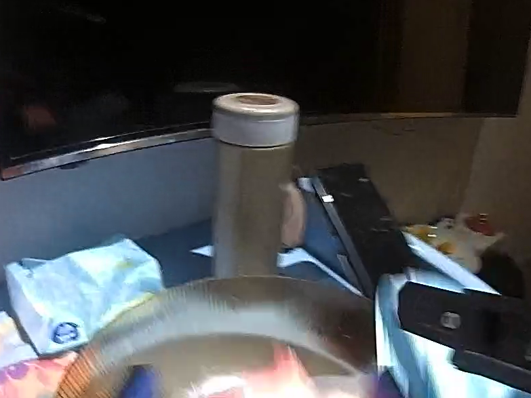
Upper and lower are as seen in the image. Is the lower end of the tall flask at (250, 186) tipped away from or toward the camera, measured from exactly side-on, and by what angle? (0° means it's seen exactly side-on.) 27 degrees away from the camera
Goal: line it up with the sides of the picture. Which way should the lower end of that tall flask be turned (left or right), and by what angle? turn it 4 degrees right
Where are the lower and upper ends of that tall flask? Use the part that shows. (244, 279) and (257, 93)
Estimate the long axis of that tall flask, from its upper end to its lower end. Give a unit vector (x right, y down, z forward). [-0.08, 0.89, 0.45]
